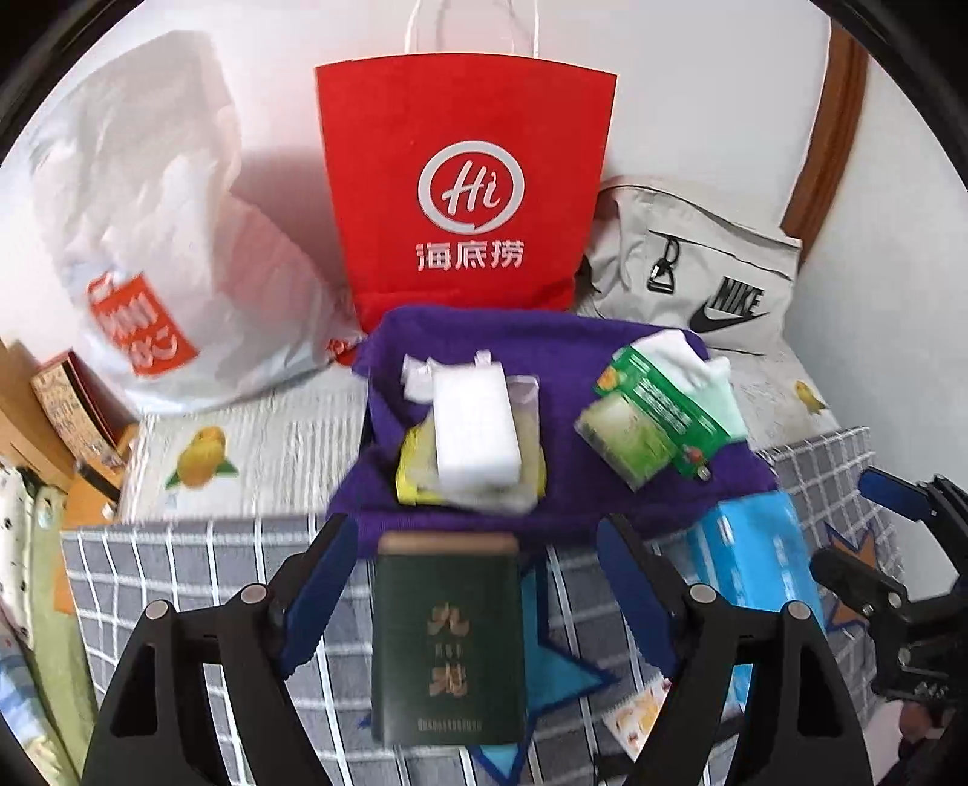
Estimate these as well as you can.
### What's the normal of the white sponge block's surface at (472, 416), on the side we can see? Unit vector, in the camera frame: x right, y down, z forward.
x=0.03, y=-0.61, z=-0.79

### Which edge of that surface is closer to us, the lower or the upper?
the lower edge

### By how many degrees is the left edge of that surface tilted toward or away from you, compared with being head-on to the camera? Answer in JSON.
{"direction": "none", "degrees": 0}

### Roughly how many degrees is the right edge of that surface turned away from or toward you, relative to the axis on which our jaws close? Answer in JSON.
{"direction": "none", "degrees": 0}

